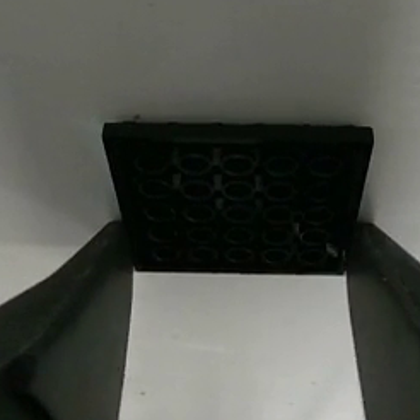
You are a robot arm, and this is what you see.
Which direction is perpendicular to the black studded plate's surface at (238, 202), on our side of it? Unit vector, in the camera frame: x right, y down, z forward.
(-0.06, 0.81, -0.58)
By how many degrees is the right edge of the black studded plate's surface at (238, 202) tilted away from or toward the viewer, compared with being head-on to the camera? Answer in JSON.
{"direction": "toward", "degrees": 3}
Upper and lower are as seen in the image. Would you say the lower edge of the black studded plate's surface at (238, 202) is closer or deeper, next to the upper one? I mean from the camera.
deeper
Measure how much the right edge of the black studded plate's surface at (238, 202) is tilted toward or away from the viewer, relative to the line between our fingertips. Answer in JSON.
{"direction": "toward", "degrees": 2}
